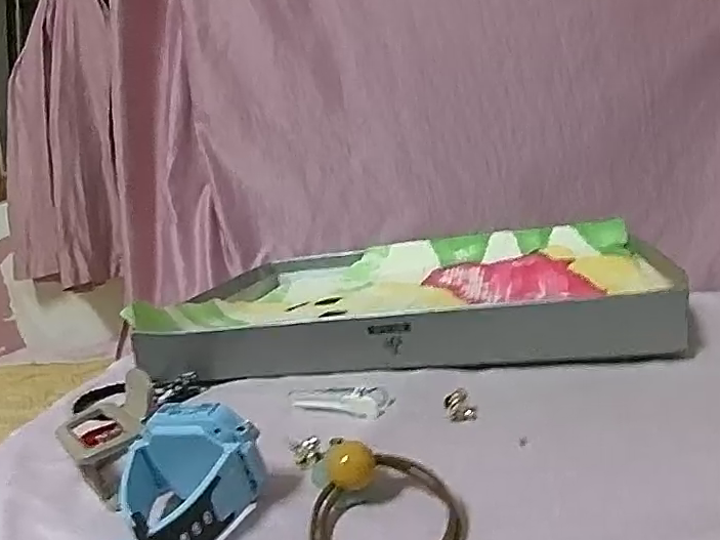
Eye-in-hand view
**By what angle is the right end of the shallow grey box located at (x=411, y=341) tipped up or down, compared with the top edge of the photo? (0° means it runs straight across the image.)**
4 deg up.

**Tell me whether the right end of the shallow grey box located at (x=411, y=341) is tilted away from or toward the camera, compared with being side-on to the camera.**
Toward.

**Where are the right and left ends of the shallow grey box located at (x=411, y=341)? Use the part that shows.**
(x=690, y=322) and (x=134, y=364)

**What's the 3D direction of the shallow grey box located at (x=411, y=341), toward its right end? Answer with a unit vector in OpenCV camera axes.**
[0.95, -0.10, -0.29]

